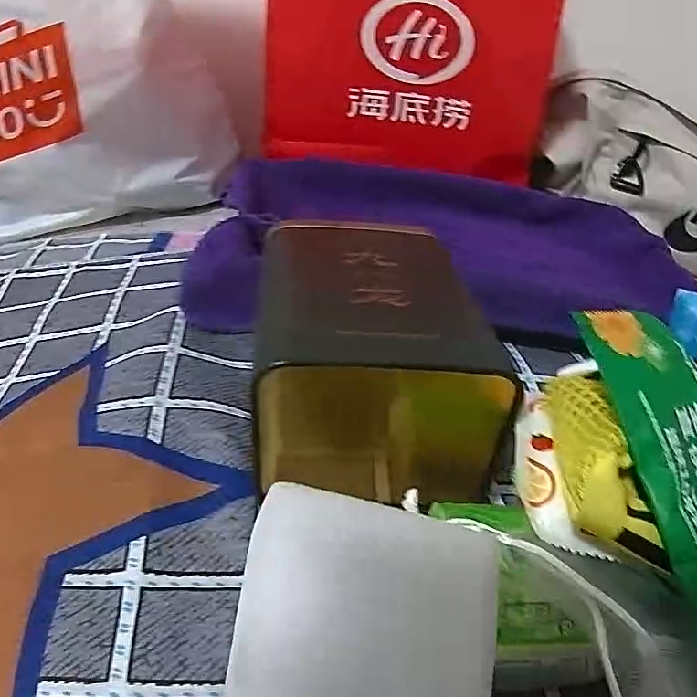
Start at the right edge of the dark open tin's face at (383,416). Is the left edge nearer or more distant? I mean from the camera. nearer
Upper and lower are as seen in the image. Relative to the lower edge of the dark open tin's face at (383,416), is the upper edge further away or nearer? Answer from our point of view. nearer
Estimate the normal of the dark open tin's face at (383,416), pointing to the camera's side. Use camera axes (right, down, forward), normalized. x=0.09, y=0.55, z=-0.83
